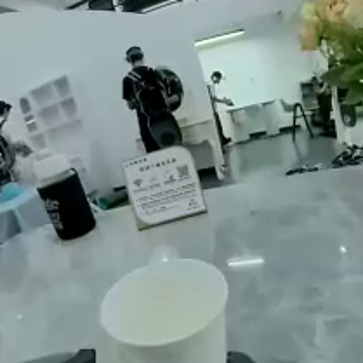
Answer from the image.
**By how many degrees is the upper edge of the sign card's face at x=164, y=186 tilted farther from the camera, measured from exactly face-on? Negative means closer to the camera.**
7

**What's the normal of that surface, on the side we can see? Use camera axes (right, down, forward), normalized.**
x=0.05, y=-0.14, z=-0.99

